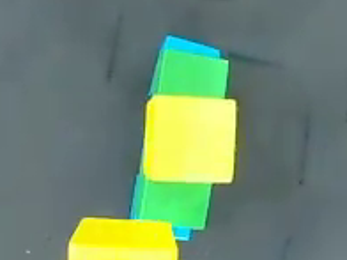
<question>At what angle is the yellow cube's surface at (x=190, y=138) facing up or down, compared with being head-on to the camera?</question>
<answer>up by 1 deg</answer>
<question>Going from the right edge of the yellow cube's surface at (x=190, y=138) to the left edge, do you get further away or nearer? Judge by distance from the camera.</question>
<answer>nearer</answer>
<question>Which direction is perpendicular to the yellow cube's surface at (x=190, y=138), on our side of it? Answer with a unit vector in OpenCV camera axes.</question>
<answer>x=0.13, y=-0.03, z=-0.99</answer>
